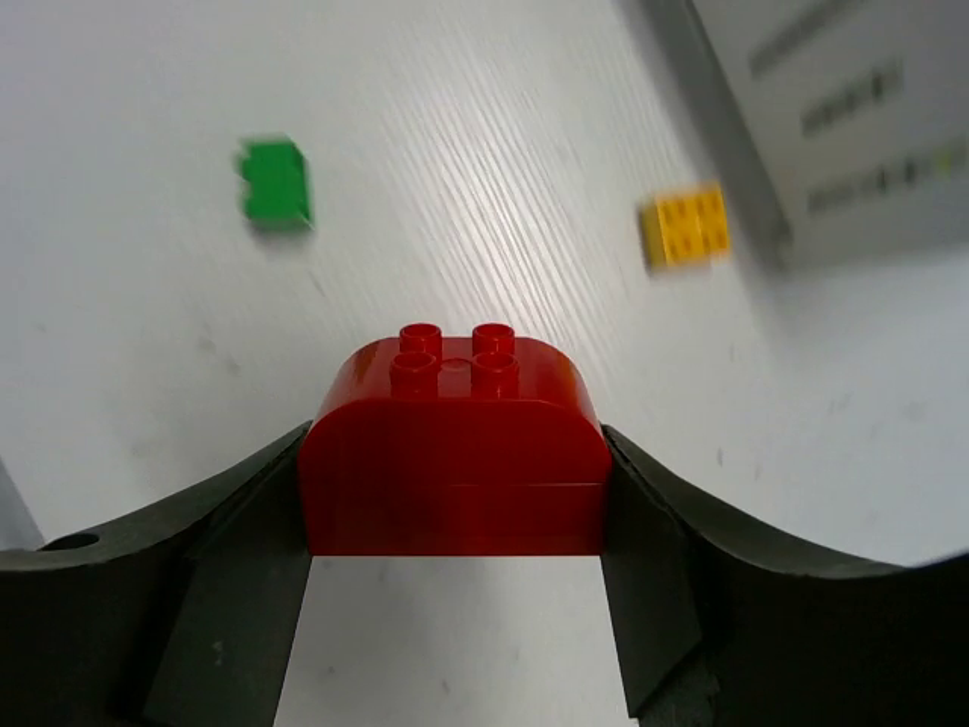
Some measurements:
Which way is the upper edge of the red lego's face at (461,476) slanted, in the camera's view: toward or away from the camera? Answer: Toward the camera
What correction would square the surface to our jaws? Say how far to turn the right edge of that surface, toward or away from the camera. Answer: Turn it 1° away from the camera
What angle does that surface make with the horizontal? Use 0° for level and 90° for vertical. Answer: 19°
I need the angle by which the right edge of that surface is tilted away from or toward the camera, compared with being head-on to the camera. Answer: 4° toward the camera
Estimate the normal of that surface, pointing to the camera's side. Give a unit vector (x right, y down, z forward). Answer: [-0.02, 0.36, -0.93]
